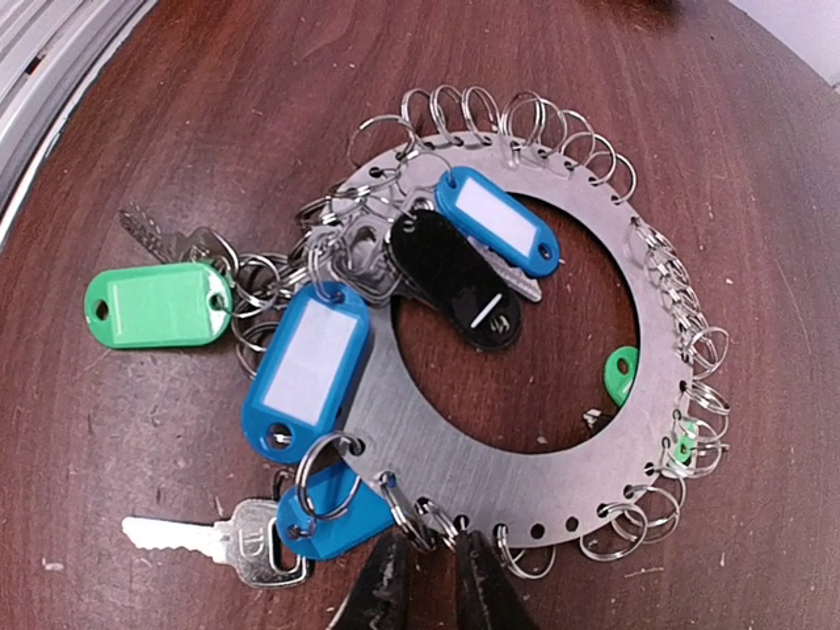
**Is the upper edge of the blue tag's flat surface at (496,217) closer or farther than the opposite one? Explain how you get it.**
Normal (right, down, forward): [0.34, -0.18, -0.92]
Result: farther

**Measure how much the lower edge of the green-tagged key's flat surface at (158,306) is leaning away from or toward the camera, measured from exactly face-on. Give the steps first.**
Normal (right, down, forward): [0.15, 0.10, -0.98]
Result: 5° away from the camera

